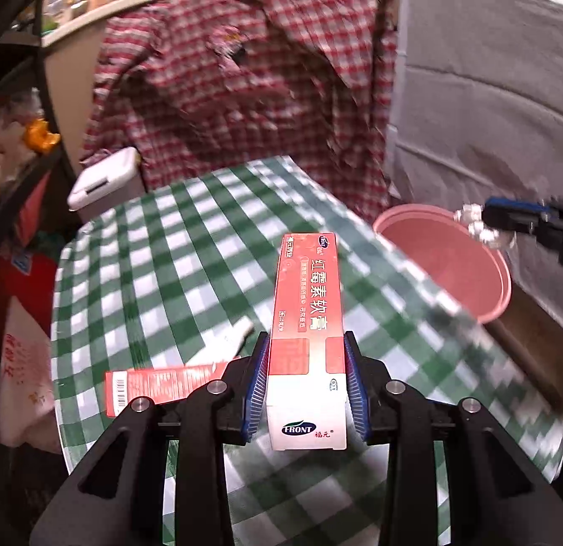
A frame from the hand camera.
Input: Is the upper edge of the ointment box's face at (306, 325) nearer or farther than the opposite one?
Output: Farther.
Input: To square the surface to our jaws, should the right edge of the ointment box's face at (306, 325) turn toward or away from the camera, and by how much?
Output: Turn it 5° away from the camera.
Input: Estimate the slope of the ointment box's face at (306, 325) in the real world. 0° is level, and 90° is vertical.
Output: 5°.
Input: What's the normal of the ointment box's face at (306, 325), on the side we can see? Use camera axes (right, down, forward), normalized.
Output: x=-0.16, y=-0.66, z=-0.73
